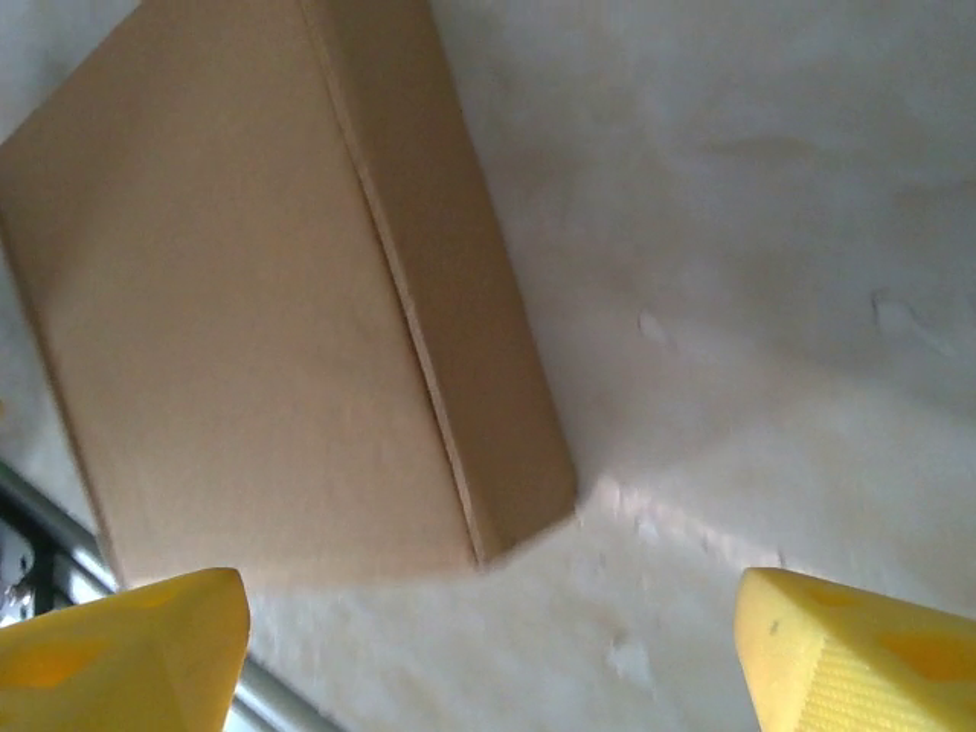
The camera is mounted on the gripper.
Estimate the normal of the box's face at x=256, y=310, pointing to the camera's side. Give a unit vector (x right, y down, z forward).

(-0.46, 0.16, -0.87)

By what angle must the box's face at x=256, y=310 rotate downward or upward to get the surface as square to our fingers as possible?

Turn it 15 degrees down

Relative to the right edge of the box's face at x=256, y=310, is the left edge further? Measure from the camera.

Yes

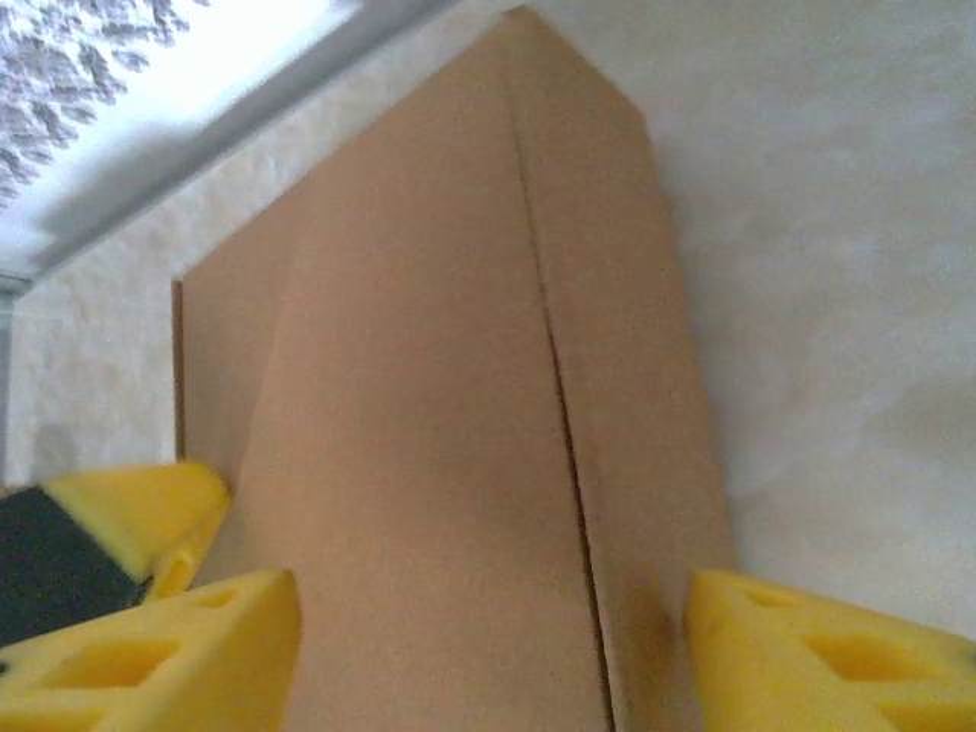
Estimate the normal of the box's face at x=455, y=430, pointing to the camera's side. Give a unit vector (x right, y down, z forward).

(-0.63, -0.08, -0.77)

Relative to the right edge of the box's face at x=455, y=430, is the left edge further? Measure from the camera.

Yes

